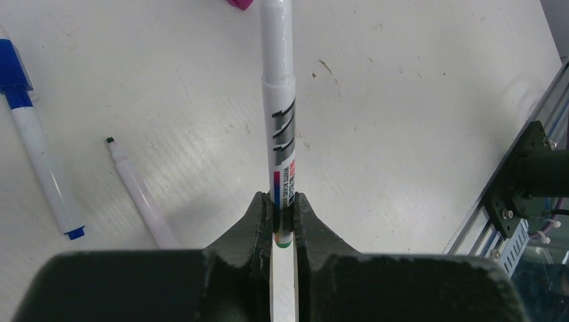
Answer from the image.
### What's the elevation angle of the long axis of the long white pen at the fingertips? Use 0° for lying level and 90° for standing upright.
39°

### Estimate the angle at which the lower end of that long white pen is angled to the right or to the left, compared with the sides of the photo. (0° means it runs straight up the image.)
right by 2°

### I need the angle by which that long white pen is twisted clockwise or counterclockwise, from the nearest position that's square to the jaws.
0°

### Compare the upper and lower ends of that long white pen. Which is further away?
lower

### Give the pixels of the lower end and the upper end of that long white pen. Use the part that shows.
(284, 247) and (276, 0)

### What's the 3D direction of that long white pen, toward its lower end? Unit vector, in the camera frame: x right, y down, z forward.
(0.02, 0.75, 0.66)

